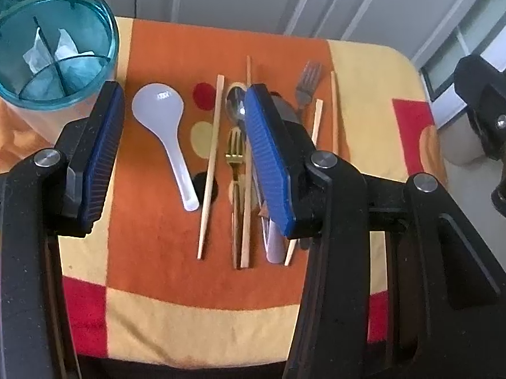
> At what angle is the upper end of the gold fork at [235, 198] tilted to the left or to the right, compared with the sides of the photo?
1 deg left
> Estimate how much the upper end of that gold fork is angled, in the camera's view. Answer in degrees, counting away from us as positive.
15
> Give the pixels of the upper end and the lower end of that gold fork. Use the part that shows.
[234, 127] and [236, 268]
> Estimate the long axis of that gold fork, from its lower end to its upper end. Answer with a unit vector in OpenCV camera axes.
[-0.06, -0.96, 0.27]
